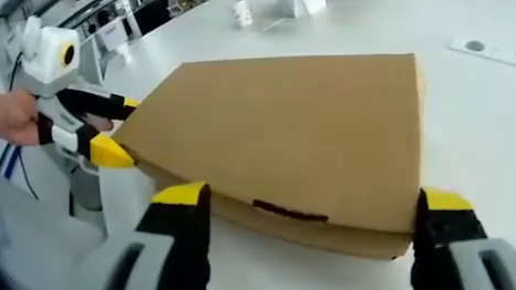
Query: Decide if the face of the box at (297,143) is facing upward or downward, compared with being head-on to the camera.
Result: upward
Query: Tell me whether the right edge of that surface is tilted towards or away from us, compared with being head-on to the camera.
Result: towards us
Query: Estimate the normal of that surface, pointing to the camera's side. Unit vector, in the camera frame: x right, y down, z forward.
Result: [-0.35, -0.63, -0.69]
